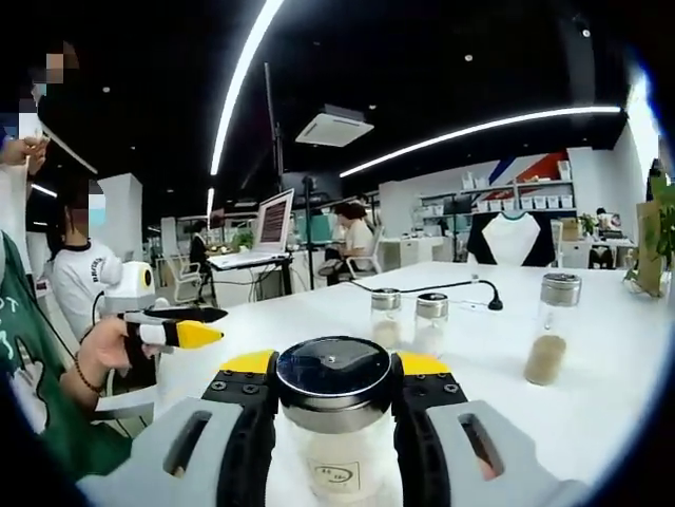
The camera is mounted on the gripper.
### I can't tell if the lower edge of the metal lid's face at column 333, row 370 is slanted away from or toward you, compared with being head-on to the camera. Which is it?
toward me

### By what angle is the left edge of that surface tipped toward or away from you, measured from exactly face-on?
2 degrees away from me

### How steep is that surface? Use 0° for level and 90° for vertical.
11 degrees

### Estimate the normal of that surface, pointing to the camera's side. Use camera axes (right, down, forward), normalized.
x=-0.02, y=-0.96, z=-0.27

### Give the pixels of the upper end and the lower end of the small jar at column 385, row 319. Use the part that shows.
column 385, row 289 and column 385, row 349

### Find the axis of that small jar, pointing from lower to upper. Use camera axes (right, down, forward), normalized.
x=-0.05, y=-1.00, z=-0.03

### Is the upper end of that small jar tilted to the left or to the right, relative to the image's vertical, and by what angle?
0 degrees

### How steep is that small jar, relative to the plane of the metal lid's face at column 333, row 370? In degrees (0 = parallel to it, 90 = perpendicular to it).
76 degrees

